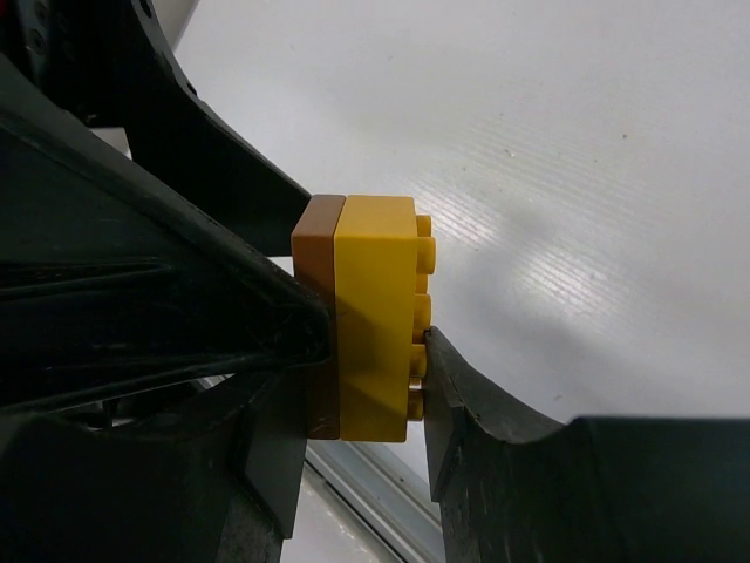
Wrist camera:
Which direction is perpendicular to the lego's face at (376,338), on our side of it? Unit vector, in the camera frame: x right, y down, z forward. x=-0.04, y=0.46, z=-0.89
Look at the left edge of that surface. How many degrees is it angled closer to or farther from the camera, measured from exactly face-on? 2° farther from the camera
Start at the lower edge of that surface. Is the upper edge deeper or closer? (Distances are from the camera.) closer
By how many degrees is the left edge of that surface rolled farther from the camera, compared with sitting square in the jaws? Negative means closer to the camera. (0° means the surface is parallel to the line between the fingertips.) 0
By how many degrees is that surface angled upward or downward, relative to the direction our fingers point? 23° upward
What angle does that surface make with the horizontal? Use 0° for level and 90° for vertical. 42°
